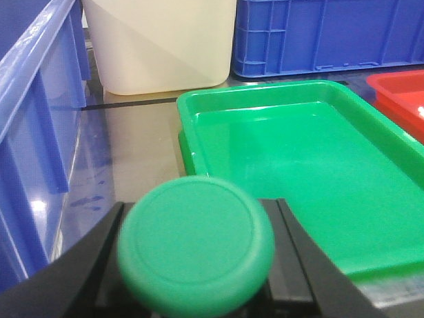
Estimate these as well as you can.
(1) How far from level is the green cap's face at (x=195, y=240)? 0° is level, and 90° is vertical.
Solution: 6 degrees
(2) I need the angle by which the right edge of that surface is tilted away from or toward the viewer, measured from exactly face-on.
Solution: toward by 5 degrees
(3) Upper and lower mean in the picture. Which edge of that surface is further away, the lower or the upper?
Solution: upper
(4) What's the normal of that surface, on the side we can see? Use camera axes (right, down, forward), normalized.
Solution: [-0.04, -0.73, -0.68]
